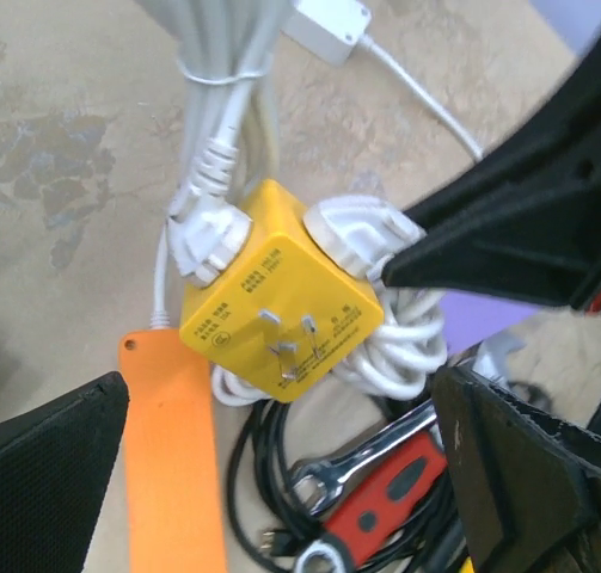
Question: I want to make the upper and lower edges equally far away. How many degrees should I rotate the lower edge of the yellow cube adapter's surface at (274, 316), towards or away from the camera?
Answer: Turn it 32° towards the camera.

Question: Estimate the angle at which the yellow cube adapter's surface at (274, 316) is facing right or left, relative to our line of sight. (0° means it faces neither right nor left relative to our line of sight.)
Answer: 4° right.

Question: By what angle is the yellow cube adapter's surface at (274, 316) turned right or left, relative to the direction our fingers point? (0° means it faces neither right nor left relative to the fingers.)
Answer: 7° right.

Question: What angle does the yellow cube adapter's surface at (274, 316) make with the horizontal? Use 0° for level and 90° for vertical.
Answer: 47°.

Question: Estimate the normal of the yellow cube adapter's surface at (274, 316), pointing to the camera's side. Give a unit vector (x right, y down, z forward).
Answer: (0.10, 0.47, -0.88)

